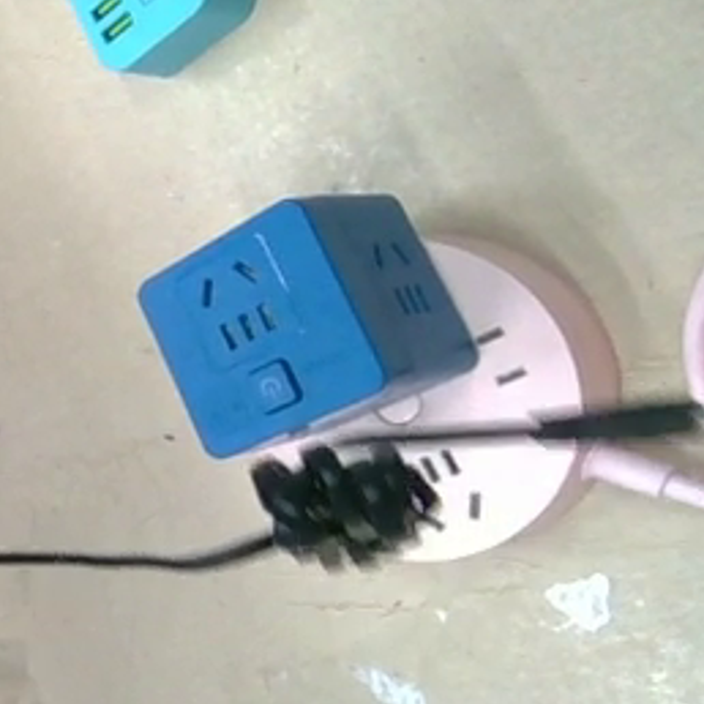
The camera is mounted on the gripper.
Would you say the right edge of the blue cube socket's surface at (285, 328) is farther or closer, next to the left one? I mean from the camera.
Closer
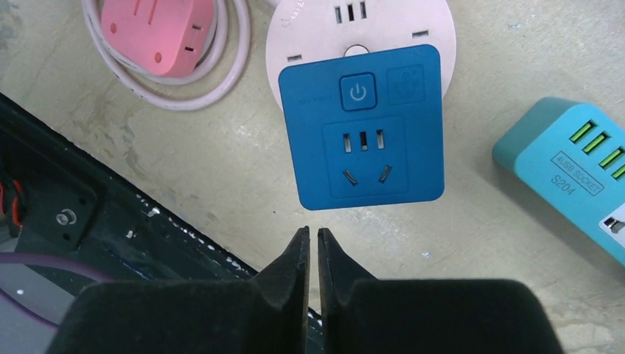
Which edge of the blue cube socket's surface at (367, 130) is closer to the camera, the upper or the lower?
Upper
